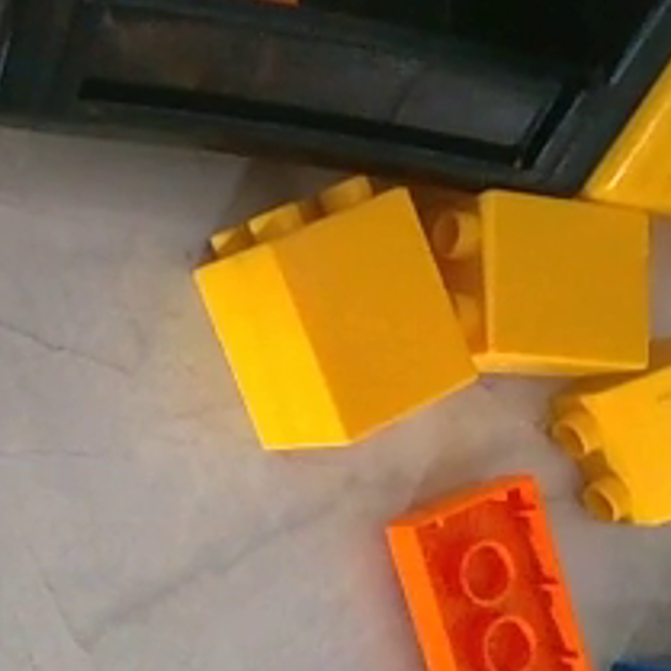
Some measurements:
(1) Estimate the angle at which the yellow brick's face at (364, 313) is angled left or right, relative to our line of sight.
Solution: Right by 32 degrees
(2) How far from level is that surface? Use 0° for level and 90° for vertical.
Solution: 0 degrees
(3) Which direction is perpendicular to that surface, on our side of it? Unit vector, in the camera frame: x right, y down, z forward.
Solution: x=0.51, y=-0.12, z=-0.85
